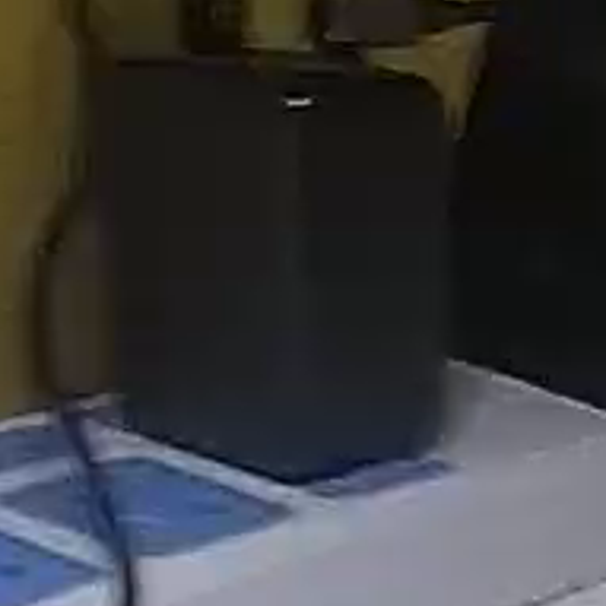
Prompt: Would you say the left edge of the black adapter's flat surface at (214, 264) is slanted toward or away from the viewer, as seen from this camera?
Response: away

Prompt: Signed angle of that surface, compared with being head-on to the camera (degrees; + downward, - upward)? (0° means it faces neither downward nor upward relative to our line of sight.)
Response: 9

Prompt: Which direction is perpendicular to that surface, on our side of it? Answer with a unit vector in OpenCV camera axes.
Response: (-0.38, 0.15, -0.91)

